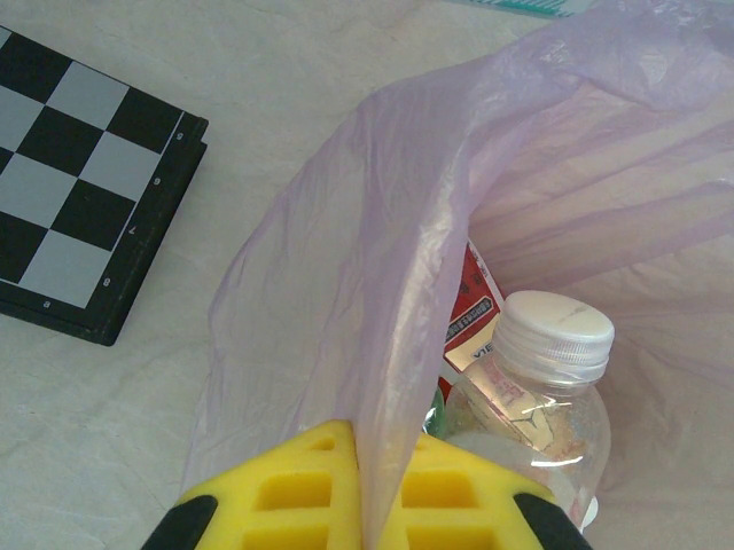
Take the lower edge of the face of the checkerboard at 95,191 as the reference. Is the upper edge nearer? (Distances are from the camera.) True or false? false
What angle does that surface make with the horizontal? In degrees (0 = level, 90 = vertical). 1 deg
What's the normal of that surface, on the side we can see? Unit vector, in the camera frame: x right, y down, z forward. (0.35, -0.19, -0.92)
